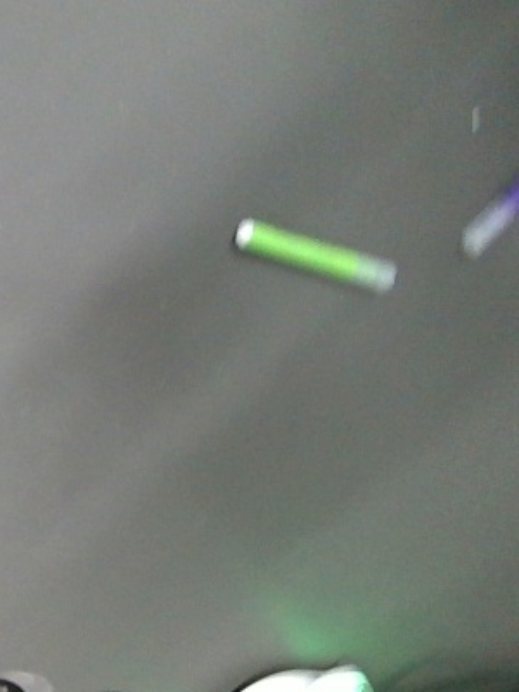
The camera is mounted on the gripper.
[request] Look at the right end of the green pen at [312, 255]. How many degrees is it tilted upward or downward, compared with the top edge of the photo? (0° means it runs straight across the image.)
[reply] downward by 17°
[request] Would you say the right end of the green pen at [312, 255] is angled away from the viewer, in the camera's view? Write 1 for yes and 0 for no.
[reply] 1
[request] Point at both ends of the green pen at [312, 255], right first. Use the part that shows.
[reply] [395, 281] and [236, 231]
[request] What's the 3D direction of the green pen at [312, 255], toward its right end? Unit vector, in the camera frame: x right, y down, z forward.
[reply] [0.81, 0.25, 0.53]
